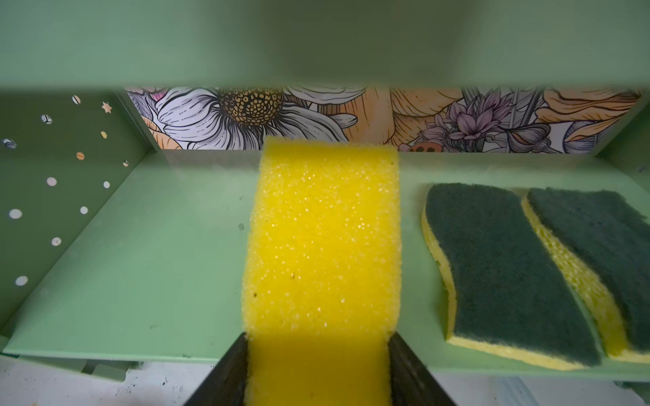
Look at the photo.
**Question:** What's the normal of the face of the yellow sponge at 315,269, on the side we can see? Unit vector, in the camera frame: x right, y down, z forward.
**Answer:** x=0.00, y=-0.34, z=-0.94

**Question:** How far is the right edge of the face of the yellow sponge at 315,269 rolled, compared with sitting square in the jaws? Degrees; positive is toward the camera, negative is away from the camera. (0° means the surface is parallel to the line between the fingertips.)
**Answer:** 2

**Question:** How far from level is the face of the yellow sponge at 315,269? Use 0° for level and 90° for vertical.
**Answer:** 23 deg.

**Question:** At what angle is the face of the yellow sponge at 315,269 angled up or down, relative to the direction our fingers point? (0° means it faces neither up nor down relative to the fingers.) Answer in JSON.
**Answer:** {"direction": "up", "degrees": 44}

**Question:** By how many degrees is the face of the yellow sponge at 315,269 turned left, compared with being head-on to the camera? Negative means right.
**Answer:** 2

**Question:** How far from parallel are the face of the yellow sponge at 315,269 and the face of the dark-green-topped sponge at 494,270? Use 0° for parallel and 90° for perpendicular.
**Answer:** 22 deg.

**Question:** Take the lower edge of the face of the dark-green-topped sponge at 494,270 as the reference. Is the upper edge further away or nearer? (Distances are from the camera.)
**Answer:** Further away.

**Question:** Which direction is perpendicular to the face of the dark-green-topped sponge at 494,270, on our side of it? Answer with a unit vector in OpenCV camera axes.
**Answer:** x=-0.06, y=-0.67, z=-0.74

